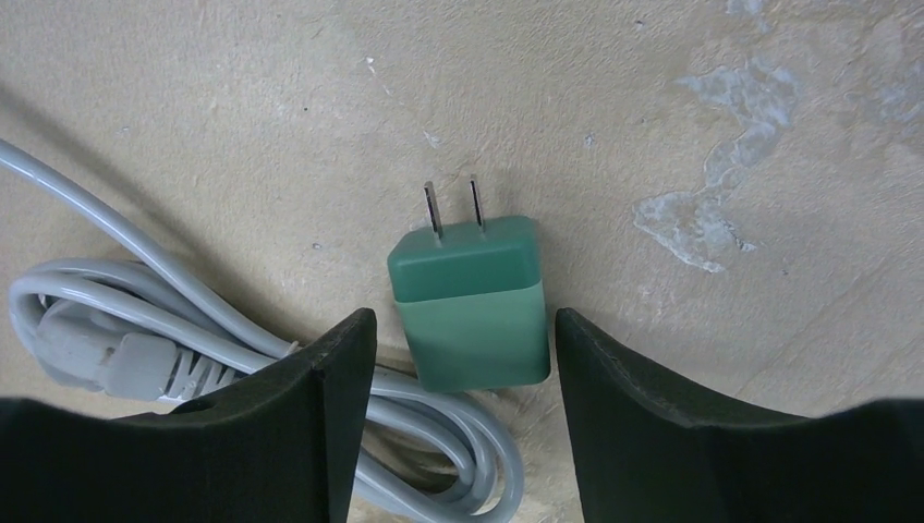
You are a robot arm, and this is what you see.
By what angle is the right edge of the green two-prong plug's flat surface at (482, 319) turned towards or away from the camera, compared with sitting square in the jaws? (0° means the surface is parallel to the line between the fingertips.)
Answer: 3° towards the camera
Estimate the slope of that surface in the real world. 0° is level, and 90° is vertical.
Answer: 5°
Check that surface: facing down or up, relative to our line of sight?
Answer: down
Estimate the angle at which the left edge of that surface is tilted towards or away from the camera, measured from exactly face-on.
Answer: 2° away from the camera
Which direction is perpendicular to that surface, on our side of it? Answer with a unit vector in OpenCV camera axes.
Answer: x=-0.07, y=0.39, z=-0.92
